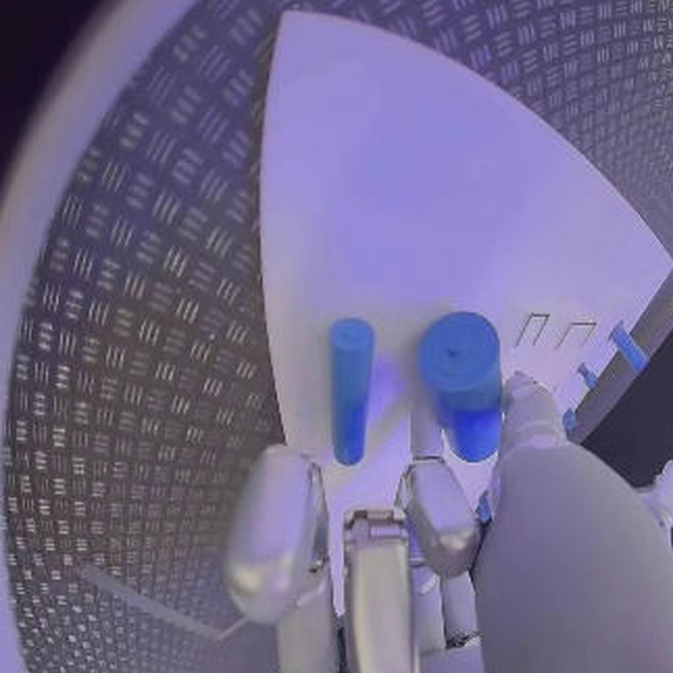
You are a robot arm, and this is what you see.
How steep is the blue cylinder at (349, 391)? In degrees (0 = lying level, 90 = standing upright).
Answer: 3°
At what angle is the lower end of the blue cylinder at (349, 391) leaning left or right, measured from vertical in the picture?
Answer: 2° left
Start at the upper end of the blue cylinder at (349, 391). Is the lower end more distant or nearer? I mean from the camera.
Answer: More distant
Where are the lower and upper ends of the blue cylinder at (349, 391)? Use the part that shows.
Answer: (348, 463) and (354, 319)
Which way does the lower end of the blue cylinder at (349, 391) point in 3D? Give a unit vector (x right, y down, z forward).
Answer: x=-0.03, y=0.85, z=0.53
